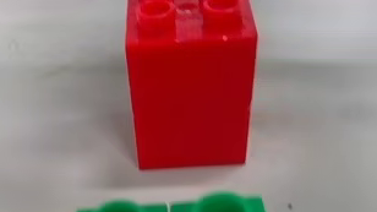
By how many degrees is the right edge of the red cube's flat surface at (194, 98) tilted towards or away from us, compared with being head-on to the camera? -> 4 degrees away
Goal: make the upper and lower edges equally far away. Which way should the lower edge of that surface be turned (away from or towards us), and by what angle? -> turn it 31 degrees towards us
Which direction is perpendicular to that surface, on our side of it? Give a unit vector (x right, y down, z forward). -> [0.04, 0.52, -0.85]
